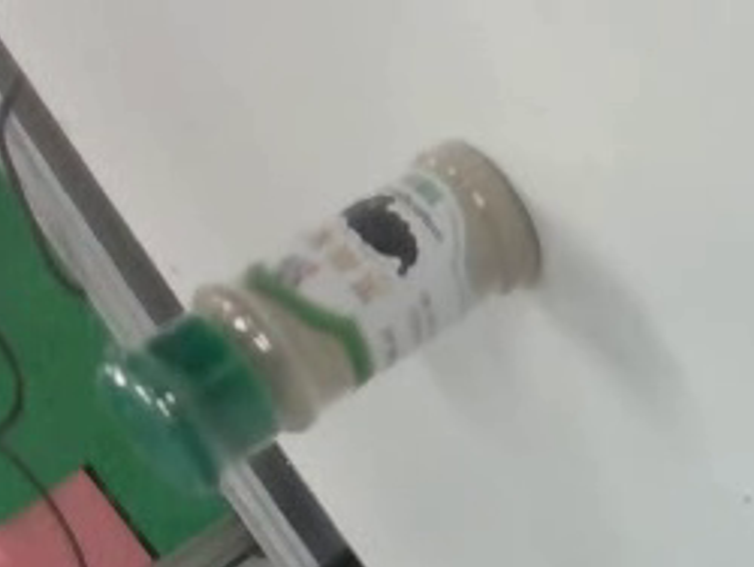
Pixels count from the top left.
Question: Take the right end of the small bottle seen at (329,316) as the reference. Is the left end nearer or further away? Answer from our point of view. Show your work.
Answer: Ends: left (141,450); right (511,185)
Axis, right to left (right, down, forward): x=-0.74, y=0.55, z=-0.39
Result: nearer

